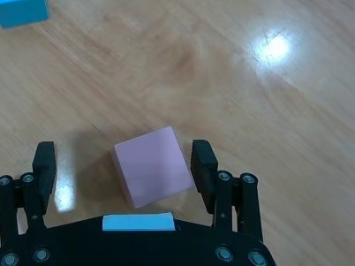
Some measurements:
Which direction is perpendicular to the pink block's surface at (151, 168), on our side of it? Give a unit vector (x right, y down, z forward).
x=0.22, y=-0.17, z=-0.96
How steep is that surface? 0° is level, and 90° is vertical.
2°
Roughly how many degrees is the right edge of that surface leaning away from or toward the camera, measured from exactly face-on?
9° away from the camera
